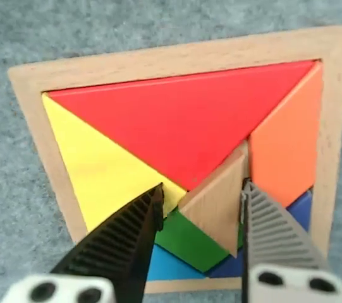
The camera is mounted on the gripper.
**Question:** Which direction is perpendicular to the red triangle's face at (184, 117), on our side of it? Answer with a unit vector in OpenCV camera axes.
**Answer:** (-0.06, 0.45, -0.89)

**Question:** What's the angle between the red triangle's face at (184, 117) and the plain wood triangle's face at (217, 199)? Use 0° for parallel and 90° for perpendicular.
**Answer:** 4 degrees.

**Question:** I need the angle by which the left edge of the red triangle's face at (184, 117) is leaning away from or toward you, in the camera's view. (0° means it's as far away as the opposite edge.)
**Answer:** 1 degree away from me.

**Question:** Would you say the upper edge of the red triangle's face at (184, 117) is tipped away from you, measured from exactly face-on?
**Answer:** No.

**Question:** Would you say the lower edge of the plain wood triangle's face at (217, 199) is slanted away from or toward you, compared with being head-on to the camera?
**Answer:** Away from me.

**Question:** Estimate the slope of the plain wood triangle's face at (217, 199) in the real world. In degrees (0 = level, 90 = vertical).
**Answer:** 4 degrees.

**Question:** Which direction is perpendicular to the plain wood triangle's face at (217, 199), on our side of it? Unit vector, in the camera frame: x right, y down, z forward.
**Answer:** (-0.05, 0.38, -0.92)

